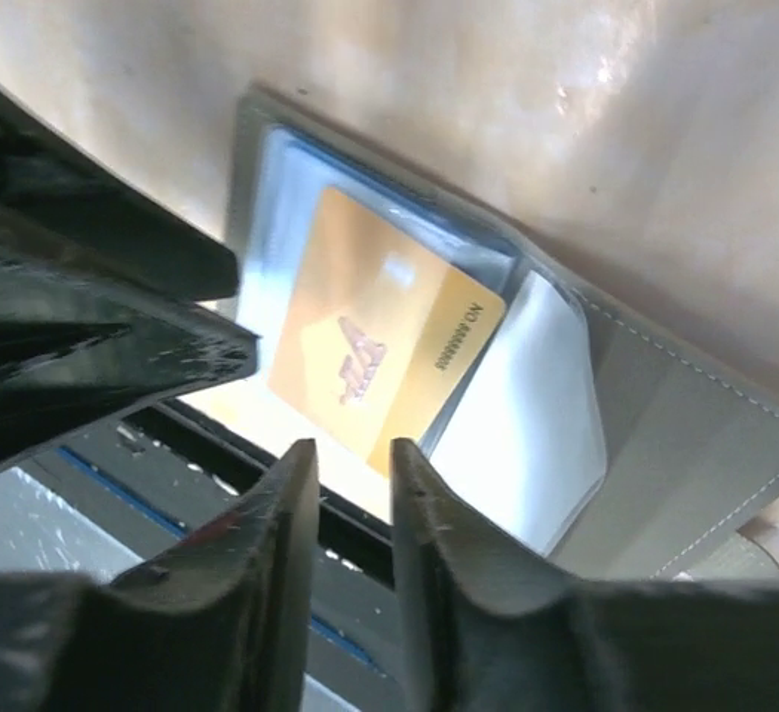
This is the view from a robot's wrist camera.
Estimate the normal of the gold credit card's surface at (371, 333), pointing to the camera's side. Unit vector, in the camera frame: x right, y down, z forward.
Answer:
[-0.51, 0.50, -0.70]
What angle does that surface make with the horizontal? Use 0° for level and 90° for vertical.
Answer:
2°
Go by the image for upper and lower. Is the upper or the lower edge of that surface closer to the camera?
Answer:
upper
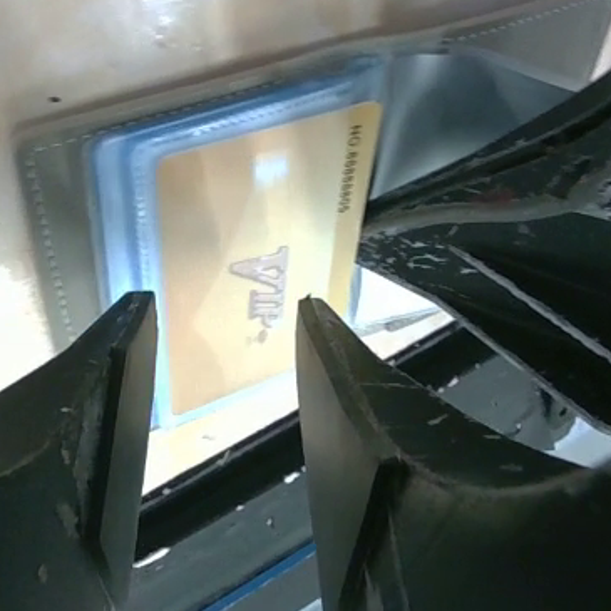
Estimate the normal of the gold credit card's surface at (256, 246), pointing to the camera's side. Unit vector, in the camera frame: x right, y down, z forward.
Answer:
[0.49, 0.62, -0.62]
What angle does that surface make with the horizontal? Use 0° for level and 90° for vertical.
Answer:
4°
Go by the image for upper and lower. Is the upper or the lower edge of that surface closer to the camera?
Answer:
upper
